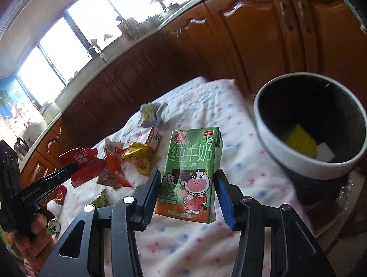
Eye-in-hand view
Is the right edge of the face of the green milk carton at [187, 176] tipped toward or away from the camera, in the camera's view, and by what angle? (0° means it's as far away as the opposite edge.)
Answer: 22 degrees toward the camera
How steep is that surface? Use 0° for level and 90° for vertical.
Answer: 11 degrees
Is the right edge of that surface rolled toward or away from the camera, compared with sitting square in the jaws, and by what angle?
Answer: 22 degrees toward the camera
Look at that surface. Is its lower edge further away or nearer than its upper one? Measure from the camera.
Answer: Nearer
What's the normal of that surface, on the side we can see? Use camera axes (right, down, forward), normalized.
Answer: (-0.38, -0.54, -0.75)
